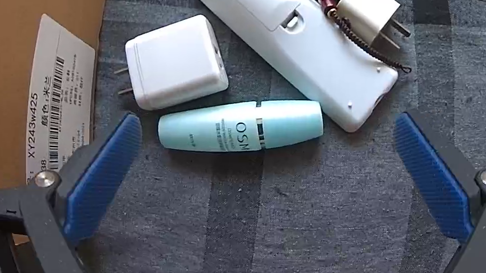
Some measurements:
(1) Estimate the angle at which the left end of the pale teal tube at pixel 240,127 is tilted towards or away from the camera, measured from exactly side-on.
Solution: away by 8°
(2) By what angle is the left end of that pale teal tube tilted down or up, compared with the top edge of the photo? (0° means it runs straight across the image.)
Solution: down by 6°
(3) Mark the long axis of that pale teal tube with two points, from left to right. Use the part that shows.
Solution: 158,133 and 322,117
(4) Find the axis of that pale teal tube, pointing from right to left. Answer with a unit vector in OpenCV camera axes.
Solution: [-0.99, 0.10, 0.12]
